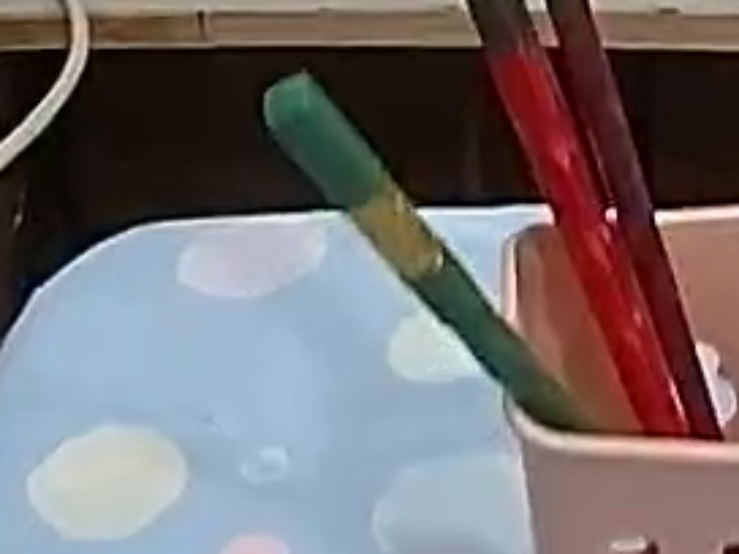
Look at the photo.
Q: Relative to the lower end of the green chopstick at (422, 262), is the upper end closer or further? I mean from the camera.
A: closer
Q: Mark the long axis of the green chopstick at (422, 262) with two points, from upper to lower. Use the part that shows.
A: (273, 85) and (574, 437)
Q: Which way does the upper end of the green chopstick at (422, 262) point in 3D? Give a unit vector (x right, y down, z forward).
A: [-0.49, -0.53, -0.69]
